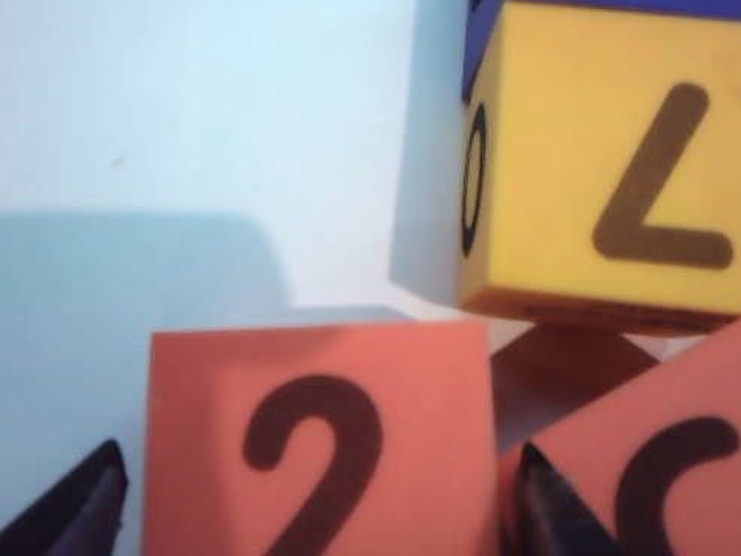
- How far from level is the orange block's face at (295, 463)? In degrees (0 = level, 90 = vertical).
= 6 degrees
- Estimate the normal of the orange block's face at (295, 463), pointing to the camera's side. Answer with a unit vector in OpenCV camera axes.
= (-0.07, -0.12, -0.99)
